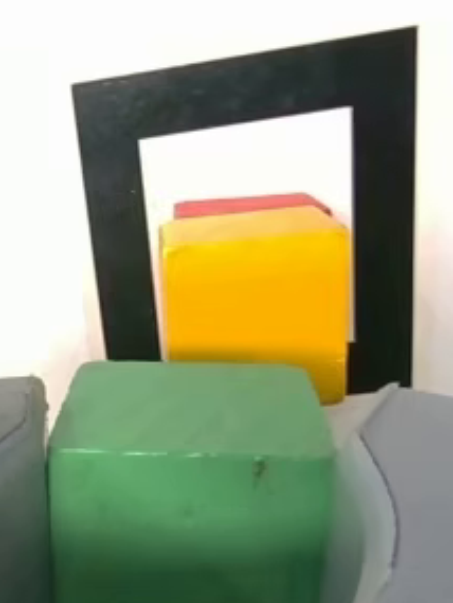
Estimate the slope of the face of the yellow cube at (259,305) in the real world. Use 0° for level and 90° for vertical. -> 2°
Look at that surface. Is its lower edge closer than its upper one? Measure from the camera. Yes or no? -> no
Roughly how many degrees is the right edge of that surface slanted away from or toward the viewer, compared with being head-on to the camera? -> 8° away
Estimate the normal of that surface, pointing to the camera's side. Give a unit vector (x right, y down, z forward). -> (0.10, 0.19, -0.98)
